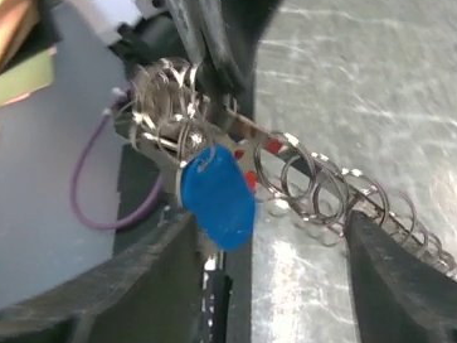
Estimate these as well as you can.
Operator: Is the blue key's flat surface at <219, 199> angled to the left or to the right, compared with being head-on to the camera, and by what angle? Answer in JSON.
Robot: {"direction": "right", "degrees": 24}
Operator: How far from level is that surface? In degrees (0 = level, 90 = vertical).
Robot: 72°
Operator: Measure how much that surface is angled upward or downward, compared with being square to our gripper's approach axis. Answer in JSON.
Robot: {"direction": "up", "degrees": 19}
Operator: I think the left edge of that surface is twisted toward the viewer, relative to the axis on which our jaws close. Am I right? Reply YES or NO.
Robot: YES
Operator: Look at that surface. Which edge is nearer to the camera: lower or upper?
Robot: The upper edge
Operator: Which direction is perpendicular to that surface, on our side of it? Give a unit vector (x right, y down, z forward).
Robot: (0.36, 0.48, -0.80)
